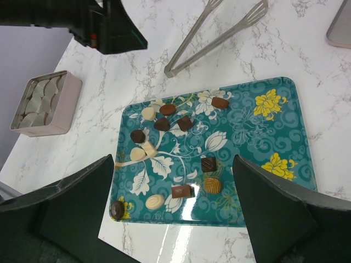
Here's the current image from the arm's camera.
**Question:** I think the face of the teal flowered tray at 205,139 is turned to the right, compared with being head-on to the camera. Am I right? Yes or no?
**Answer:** No

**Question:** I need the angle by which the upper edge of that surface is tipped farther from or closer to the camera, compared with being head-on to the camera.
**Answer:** 20 degrees farther

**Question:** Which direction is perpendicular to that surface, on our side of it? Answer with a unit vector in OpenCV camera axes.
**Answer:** x=-0.38, y=-0.36, z=-0.85

